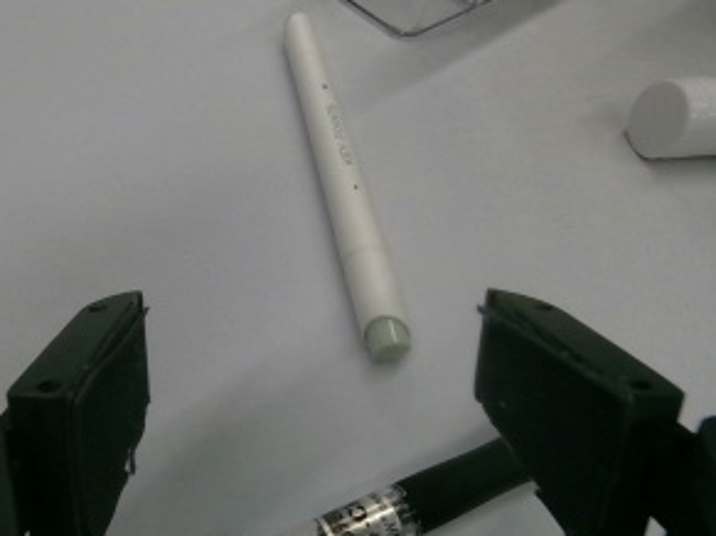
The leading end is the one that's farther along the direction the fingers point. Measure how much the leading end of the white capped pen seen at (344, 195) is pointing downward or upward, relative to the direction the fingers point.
41 degrees up

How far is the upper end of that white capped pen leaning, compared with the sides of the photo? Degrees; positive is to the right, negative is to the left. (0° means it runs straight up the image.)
-16

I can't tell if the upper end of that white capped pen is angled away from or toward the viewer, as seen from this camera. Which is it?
Away

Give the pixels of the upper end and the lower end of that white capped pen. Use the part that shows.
(291, 14) and (393, 363)

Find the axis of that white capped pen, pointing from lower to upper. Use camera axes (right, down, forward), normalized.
[-0.23, -0.82, 0.53]

